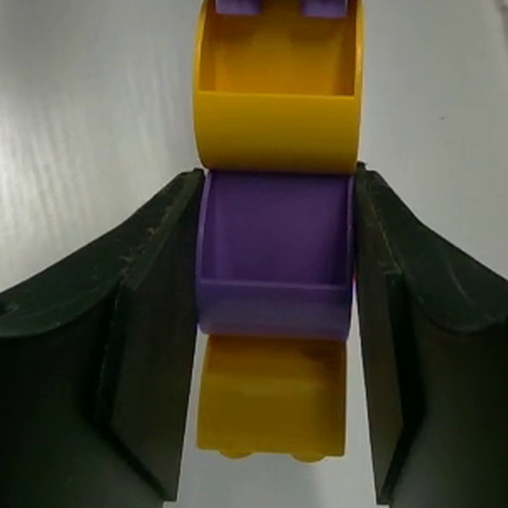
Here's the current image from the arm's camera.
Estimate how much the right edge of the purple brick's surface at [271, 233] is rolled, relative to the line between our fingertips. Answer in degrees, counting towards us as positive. 0
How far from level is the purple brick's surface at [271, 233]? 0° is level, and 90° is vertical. 20 degrees
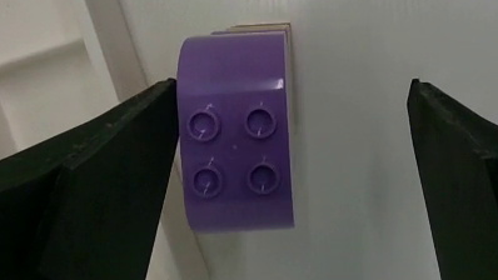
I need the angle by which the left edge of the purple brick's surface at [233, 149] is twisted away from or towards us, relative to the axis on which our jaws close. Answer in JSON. {"direction": "towards", "degrees": 2}
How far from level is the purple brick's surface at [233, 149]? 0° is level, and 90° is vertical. 2 degrees
